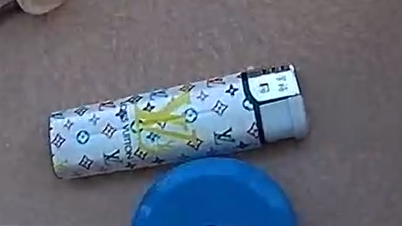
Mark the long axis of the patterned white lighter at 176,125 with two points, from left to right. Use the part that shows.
49,150 and 303,98
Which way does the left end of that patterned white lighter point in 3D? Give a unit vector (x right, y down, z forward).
(-0.96, 0.20, 0.18)
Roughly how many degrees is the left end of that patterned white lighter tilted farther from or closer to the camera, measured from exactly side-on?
14 degrees farther from the camera.
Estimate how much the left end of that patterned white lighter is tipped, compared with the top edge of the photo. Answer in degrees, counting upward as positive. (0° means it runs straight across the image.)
-12
